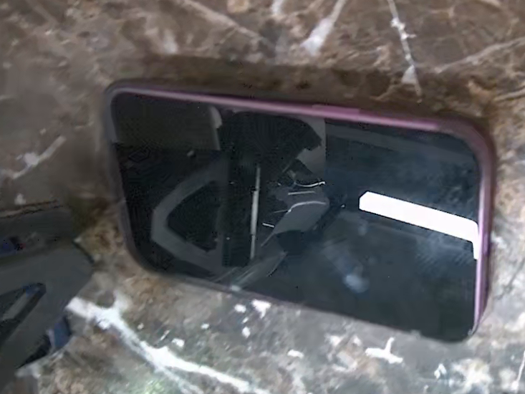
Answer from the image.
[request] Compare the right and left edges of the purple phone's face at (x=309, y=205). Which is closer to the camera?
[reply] the right edge
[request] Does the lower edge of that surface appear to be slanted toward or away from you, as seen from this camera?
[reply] away from me
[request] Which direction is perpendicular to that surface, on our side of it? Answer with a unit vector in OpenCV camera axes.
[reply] (-0.56, 0.36, -0.74)
